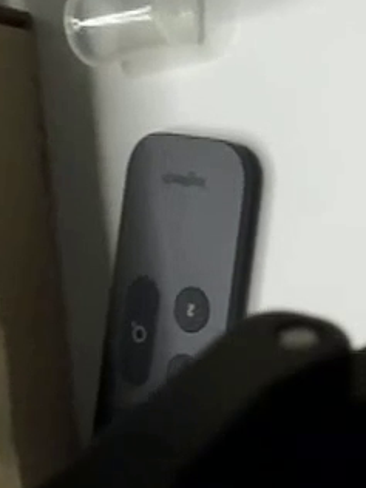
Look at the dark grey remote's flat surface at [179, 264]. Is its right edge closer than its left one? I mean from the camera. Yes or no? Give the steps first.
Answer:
Normal (right, down, forward): [-0.65, -0.02, -0.76]
Result: yes
